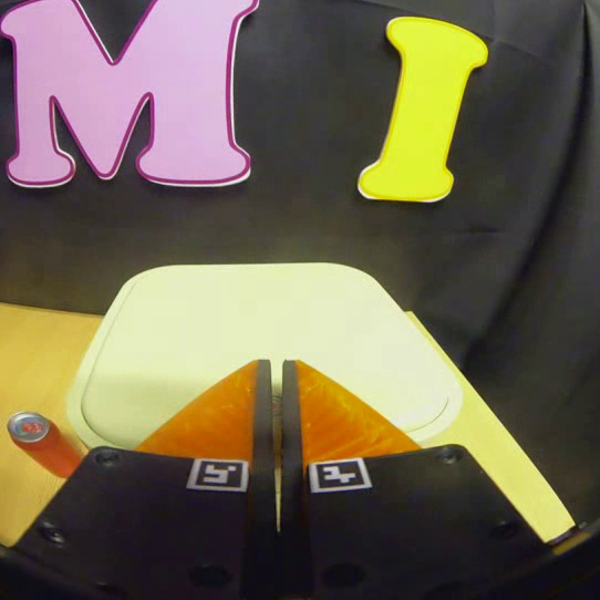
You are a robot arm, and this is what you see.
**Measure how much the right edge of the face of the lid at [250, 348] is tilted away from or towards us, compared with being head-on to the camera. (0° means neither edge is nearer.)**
0°

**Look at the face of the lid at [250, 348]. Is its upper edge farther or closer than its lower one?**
farther

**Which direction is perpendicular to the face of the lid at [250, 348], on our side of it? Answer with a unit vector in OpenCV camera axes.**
(0.06, -0.84, -0.54)

